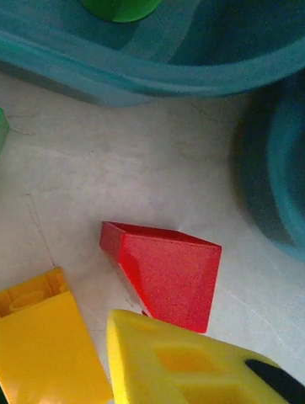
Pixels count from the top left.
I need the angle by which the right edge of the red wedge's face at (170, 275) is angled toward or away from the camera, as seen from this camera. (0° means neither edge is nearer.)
22 deg away
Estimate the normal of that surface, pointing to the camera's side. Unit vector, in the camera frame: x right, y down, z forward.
(0.33, 0.06, -0.94)
